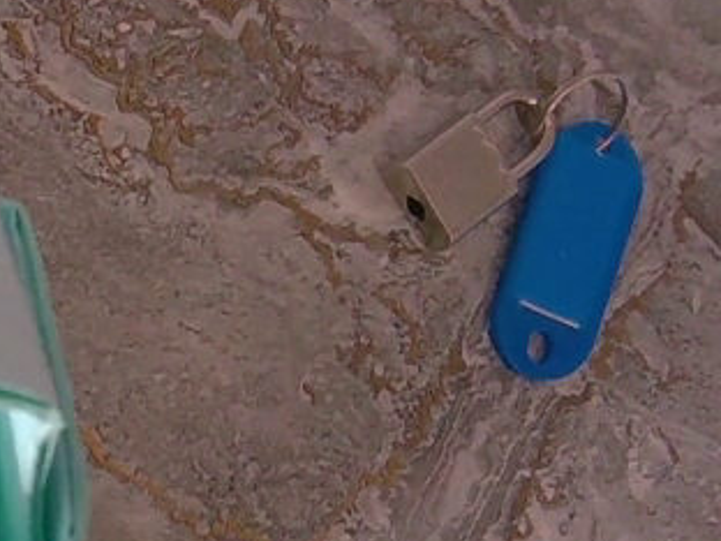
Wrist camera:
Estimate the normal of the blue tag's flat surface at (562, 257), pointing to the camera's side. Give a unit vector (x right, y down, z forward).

(0.54, -0.08, -0.84)

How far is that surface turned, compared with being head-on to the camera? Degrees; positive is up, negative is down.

6

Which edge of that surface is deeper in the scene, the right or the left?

right

